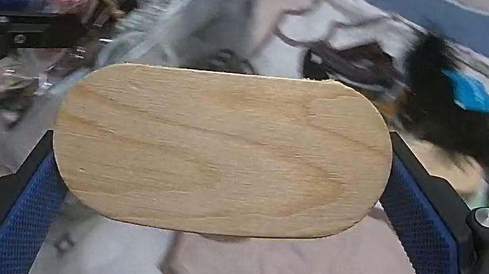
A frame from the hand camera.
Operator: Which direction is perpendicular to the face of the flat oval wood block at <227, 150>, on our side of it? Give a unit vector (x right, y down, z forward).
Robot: (0.05, 0.06, -1.00)
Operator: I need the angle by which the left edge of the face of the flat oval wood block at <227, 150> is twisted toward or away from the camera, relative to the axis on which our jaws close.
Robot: 0 deg
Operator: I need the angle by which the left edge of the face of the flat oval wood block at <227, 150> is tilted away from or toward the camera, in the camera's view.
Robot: 1 deg toward the camera
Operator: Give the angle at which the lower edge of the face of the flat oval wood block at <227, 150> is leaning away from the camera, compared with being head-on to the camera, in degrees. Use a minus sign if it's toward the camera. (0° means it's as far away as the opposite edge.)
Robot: 5
